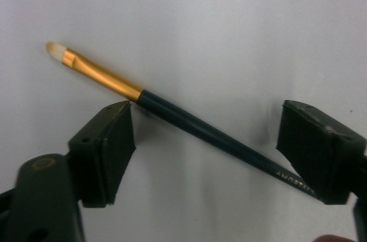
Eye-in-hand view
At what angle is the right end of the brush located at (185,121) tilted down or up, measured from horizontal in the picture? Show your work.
Ends: right (321,194); left (46,45)
Result: down by 29 deg
